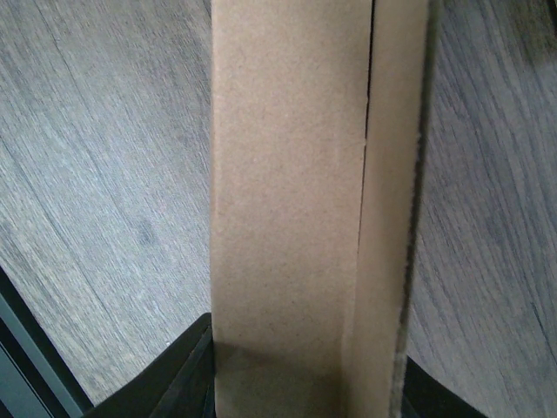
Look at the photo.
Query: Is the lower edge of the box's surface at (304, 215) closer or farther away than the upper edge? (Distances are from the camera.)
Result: Farther away
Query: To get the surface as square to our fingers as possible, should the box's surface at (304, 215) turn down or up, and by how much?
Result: Turn it down by 14°
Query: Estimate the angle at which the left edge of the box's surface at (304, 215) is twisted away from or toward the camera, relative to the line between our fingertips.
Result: 0°
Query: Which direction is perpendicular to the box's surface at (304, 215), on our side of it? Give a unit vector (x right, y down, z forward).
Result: [-0.01, 0.19, -0.98]
